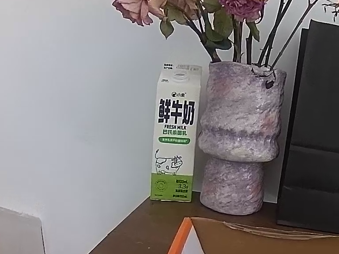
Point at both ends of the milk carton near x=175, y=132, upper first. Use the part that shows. x=181, y=64 and x=170, y=200
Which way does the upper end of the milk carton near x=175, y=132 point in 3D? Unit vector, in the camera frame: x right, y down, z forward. x=0.07, y=-0.99, z=-0.12
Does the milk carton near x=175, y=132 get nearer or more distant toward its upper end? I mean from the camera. Nearer.
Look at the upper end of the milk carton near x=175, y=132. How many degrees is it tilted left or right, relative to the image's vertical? 5° right.
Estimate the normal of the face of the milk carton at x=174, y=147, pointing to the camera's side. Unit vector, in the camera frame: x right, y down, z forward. x=-0.08, y=0.12, z=-0.99
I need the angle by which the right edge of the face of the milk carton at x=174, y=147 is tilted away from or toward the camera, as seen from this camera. 3° toward the camera.
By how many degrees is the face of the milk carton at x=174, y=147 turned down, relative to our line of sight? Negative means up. 11
